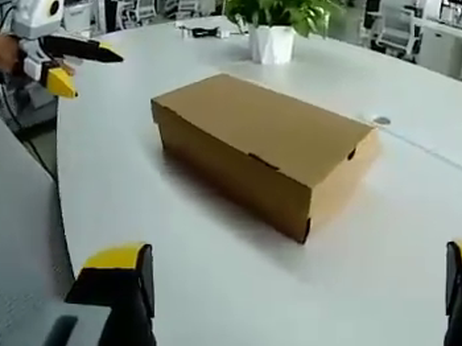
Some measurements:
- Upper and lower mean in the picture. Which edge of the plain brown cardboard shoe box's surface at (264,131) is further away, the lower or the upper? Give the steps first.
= Normal (right, down, forward): x=-0.07, y=-0.77, z=-0.63
Result: Upper.
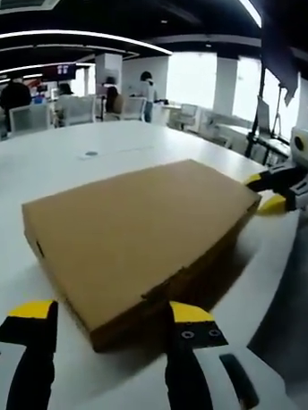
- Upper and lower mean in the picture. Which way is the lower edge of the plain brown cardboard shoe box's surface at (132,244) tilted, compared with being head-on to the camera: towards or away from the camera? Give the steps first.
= Normal (right, down, forward): x=0.17, y=-0.82, z=-0.54
Result: Towards.
